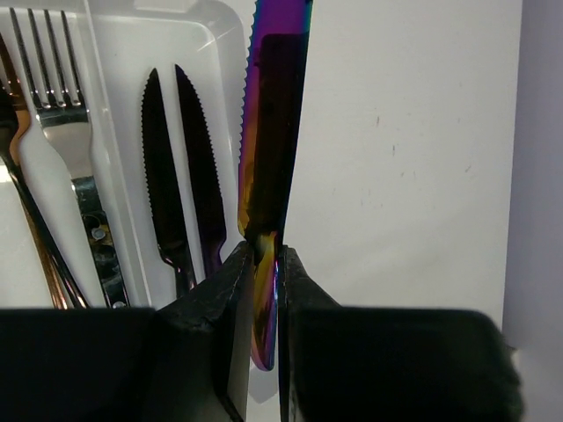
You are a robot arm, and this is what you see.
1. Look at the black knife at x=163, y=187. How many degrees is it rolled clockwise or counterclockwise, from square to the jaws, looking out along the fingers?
7° counterclockwise.
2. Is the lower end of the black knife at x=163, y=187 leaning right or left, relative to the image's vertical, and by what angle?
10° right.
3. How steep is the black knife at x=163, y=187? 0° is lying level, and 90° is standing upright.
1°.
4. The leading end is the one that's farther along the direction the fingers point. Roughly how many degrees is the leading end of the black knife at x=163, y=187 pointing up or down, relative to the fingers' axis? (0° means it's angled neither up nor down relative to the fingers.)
52° up.
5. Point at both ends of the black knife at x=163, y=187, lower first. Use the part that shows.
x=182, y=296 and x=143, y=69
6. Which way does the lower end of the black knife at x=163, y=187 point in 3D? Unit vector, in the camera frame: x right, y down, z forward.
(0.10, 0.97, 0.21)
